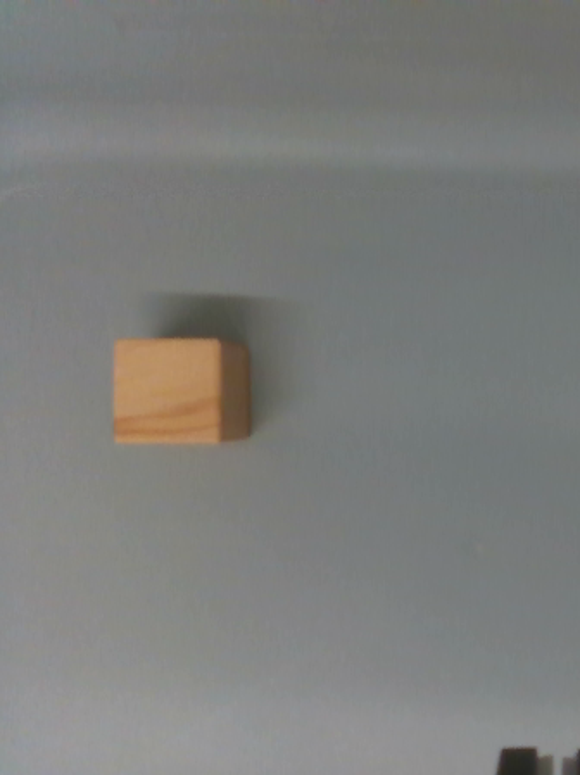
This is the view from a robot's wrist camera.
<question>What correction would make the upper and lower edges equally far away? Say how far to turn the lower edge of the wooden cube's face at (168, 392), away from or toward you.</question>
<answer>turn it 1° away from me</answer>
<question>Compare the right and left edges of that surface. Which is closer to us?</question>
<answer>right</answer>
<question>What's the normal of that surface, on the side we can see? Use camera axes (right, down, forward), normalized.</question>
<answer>(-0.23, -0.02, -0.97)</answer>
